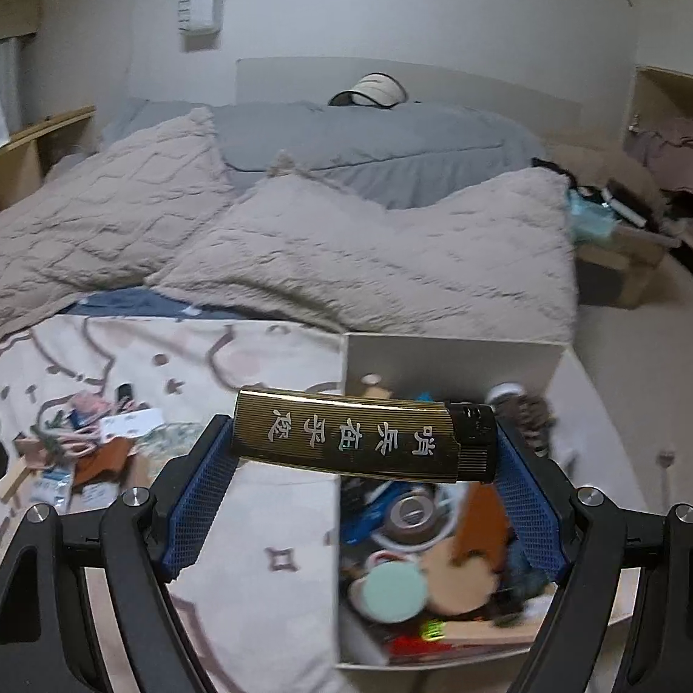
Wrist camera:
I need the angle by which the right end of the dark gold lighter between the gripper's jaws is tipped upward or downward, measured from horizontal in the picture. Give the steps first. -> Ends: right (x=498, y=449); left (x=232, y=418)
Result: 7 deg down
